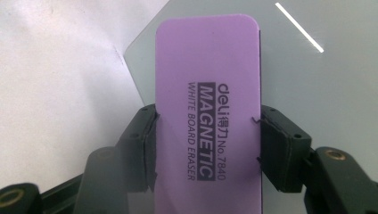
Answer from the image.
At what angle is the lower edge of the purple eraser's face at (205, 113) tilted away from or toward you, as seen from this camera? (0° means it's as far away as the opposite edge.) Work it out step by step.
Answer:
Normal (right, down, forward): [-0.11, -0.07, -0.99]
Result: toward me by 2 degrees
